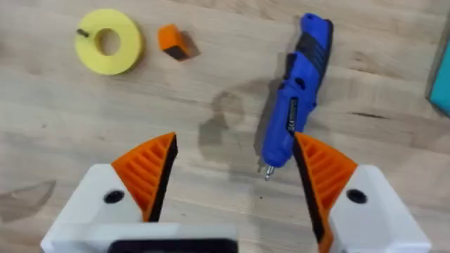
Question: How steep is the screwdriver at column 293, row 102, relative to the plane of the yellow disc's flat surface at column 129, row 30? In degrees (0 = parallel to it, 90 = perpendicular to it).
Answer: 4°

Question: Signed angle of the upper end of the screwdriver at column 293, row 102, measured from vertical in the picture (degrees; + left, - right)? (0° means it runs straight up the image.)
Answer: -20

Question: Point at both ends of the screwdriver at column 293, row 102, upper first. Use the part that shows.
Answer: column 324, row 16 and column 264, row 179

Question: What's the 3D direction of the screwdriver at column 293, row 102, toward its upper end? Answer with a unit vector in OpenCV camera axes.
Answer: x=0.33, y=-0.94, z=-0.07

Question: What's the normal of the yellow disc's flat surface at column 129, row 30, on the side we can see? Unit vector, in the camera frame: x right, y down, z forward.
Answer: x=-0.03, y=0.13, z=-0.99

